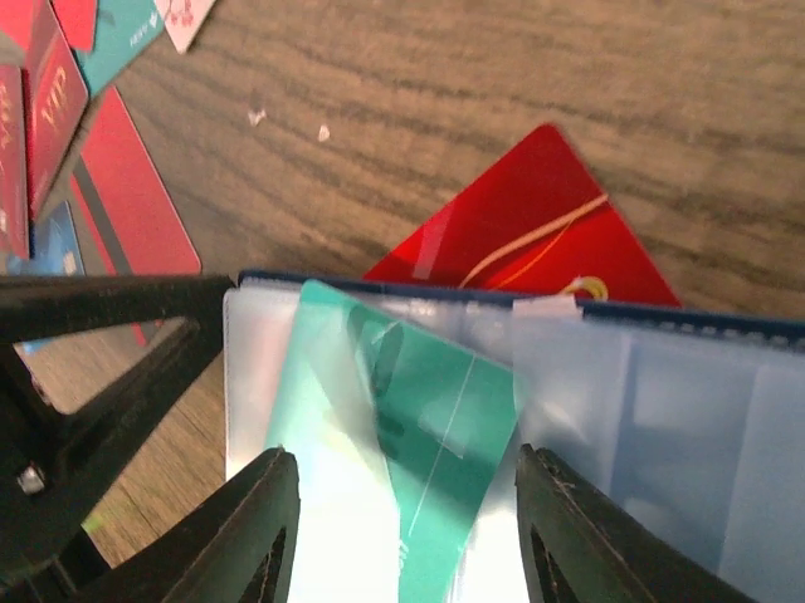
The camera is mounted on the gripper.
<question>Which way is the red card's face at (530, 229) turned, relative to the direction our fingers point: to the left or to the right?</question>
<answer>Left.</answer>
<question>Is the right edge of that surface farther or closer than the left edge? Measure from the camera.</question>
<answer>Closer.</answer>
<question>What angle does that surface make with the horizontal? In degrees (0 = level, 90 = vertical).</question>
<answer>1°.</answer>
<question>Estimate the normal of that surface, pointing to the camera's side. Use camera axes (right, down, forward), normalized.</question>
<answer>[-0.57, 0.09, -0.82]</answer>
